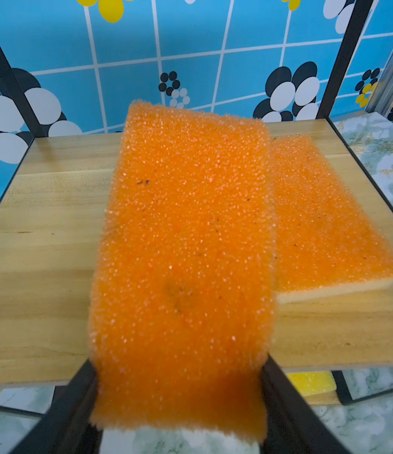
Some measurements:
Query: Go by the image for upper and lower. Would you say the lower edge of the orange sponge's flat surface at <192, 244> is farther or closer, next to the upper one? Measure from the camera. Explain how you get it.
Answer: Normal (right, down, forward): x=0.10, y=-0.42, z=-0.90
Result: closer
